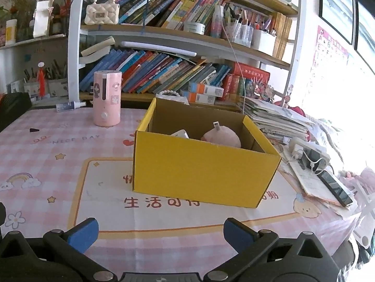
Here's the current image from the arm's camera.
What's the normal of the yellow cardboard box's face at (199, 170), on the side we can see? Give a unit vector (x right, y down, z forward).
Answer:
[0.02, 0.45, -0.89]
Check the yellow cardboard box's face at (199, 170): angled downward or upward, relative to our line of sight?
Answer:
downward
